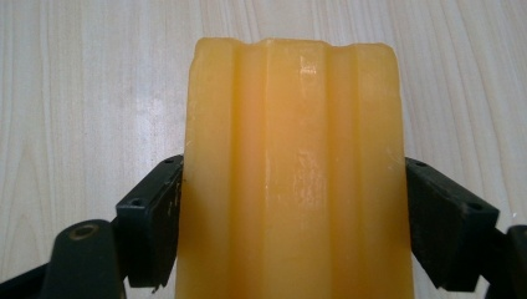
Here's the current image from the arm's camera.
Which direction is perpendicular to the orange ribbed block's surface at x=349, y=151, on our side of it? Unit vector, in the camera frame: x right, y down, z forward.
(-0.01, -0.14, -0.99)
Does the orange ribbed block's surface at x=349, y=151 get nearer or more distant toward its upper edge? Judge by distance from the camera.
More distant
